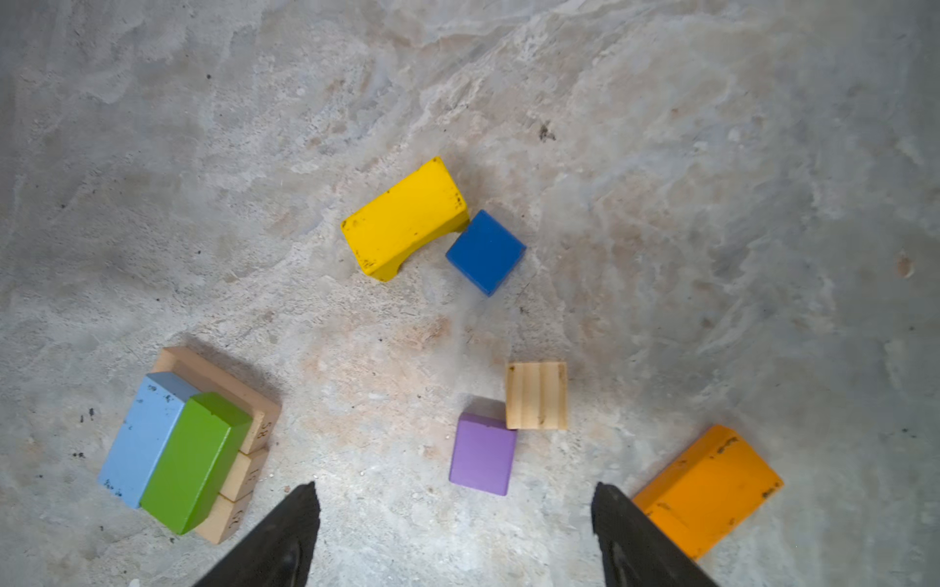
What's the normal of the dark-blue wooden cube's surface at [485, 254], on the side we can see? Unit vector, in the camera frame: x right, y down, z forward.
x=-0.08, y=-0.11, z=-0.99
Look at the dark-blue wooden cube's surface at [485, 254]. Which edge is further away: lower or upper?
upper
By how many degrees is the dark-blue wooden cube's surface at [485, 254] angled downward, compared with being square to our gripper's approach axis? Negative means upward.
-29
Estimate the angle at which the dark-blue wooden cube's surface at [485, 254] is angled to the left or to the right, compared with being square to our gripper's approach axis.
9 degrees left
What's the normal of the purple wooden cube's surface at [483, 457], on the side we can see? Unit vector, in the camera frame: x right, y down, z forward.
x=-0.10, y=-0.12, z=-0.99
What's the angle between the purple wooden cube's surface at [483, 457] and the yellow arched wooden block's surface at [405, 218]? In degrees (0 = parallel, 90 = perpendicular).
1 degree
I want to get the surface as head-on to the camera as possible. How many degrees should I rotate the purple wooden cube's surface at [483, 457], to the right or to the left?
turn it 4 degrees right
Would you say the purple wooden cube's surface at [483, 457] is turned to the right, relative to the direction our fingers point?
no
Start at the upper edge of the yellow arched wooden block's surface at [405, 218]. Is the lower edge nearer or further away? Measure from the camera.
nearer
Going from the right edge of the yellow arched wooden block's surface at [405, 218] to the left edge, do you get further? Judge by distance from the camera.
yes
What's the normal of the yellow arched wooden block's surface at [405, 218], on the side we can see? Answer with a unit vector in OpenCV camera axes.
x=-0.09, y=-0.10, z=-0.99
